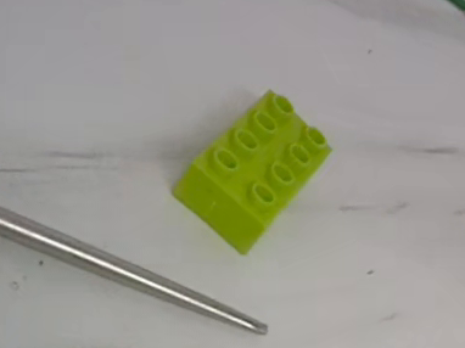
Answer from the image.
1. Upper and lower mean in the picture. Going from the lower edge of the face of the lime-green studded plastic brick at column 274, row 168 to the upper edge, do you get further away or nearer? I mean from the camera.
further away
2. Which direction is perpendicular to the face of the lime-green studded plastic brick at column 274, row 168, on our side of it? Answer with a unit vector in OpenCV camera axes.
(0.45, -0.57, -0.69)
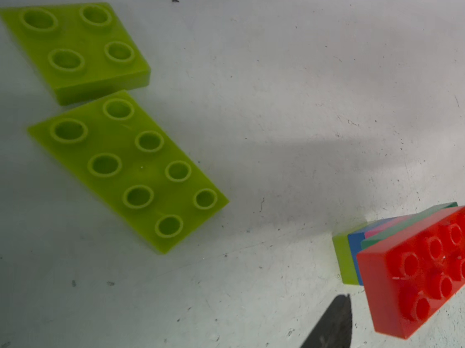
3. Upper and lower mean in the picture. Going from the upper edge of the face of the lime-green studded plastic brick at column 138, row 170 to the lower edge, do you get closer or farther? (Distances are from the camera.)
closer
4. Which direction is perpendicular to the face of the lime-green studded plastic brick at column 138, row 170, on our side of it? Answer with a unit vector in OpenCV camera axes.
(0.22, -0.18, -0.96)
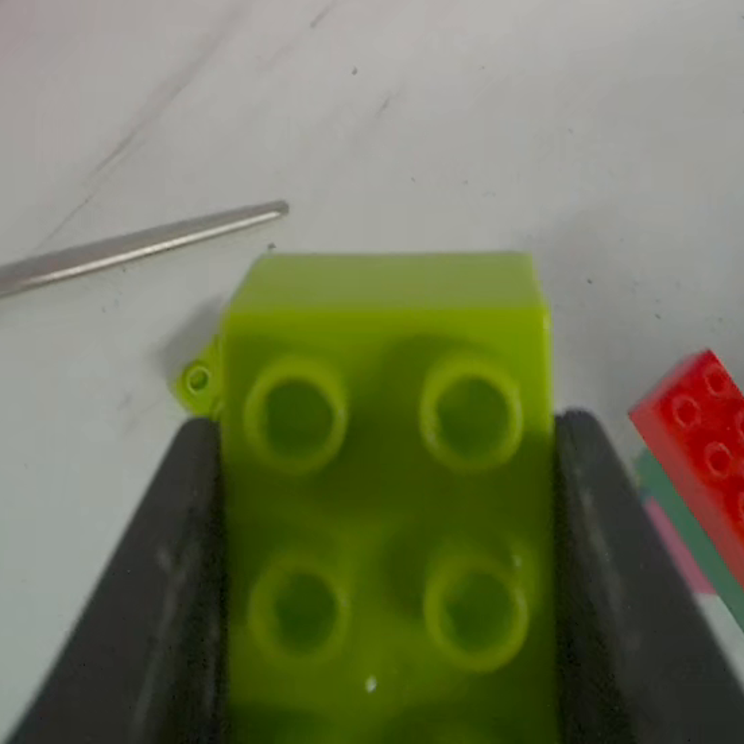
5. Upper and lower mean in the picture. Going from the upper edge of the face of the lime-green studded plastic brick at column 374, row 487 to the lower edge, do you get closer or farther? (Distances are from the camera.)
farther
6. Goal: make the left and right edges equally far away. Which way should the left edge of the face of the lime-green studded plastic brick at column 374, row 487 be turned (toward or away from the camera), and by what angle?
turn it 1 degree away from the camera
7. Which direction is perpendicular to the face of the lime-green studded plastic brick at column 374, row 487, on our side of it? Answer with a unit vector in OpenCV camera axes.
(0.01, 0.26, -0.96)
